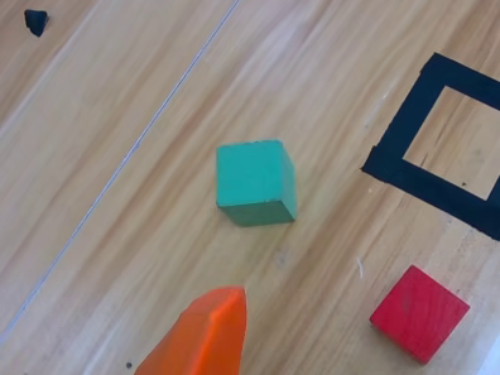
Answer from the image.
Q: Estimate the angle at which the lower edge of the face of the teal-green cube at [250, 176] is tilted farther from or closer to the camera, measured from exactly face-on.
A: 24° closer.
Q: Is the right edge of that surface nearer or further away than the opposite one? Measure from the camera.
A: Nearer.
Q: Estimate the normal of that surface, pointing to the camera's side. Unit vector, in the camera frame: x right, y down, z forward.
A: [-0.30, -0.38, -0.88]
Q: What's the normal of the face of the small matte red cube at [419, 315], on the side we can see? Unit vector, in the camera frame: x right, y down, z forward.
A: [-0.33, -0.36, -0.87]
